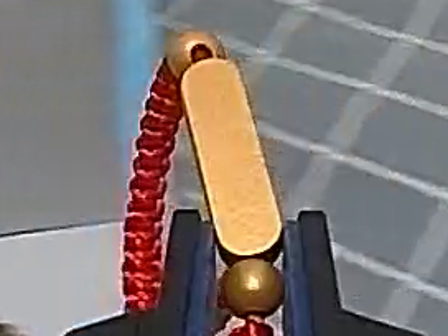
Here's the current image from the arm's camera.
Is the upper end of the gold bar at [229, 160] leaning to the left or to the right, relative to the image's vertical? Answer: left
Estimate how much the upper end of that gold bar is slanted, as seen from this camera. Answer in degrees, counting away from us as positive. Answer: 46
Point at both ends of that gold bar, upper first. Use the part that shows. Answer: [203, 59] and [255, 260]
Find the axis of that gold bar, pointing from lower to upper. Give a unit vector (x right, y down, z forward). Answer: x=-0.17, y=-0.69, z=0.71
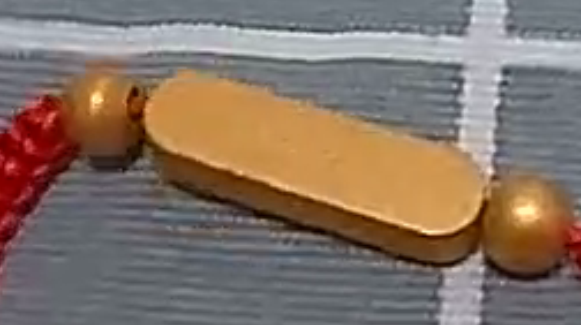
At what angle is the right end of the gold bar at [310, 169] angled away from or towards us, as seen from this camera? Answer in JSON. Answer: {"direction": "towards", "degrees": 10}
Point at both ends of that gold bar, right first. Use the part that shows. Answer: [482, 222] and [140, 112]
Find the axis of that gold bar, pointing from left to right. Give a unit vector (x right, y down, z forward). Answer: x=0.93, y=0.30, z=-0.19
